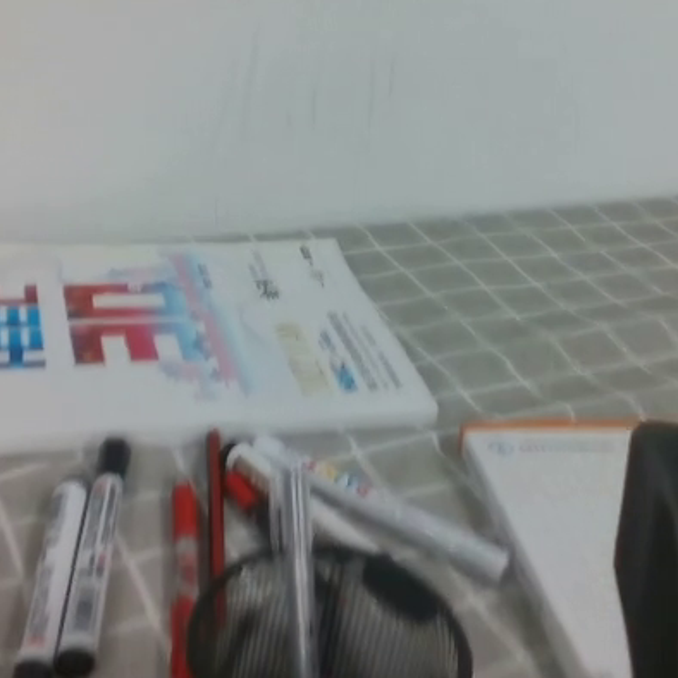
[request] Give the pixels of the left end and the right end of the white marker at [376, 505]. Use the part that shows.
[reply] [254, 441] and [505, 573]
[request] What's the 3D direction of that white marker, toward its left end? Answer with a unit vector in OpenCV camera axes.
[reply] (-0.84, -0.38, 0.39)
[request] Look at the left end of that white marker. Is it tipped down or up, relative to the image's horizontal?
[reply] up
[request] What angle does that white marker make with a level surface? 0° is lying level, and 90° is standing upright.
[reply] 0 deg
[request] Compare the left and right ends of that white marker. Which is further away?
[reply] left
